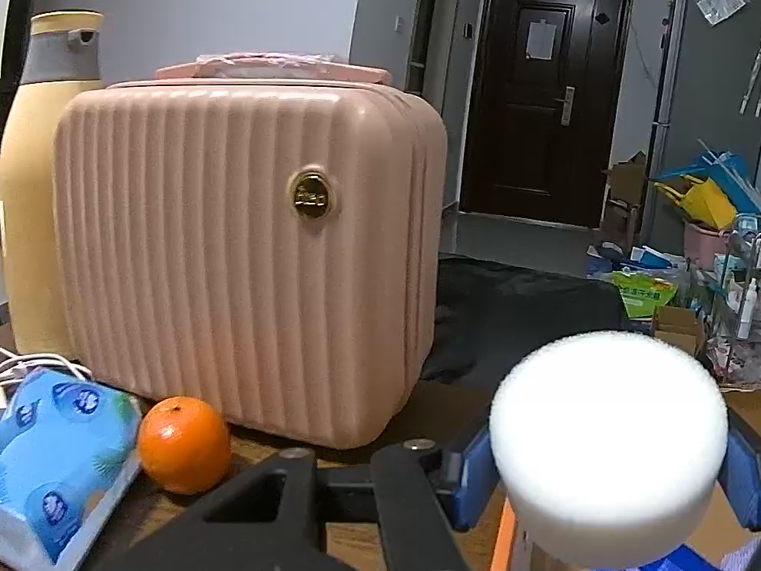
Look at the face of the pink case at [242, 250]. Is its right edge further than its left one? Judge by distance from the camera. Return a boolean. false
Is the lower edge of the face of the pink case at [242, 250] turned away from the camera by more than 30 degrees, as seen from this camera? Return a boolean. false
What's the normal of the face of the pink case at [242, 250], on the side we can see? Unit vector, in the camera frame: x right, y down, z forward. x=-0.33, y=0.30, z=-0.90
